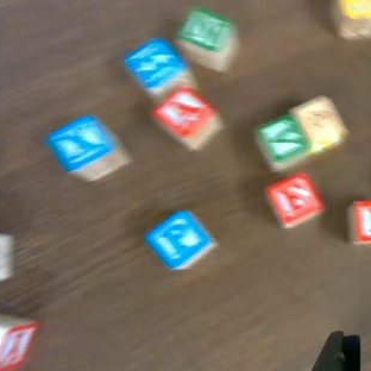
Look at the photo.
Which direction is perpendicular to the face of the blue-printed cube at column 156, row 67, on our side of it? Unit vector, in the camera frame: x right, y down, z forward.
[-0.29, -0.19, -0.94]
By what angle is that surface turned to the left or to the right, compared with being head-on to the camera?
21 degrees left.
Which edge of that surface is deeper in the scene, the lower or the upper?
Upper.
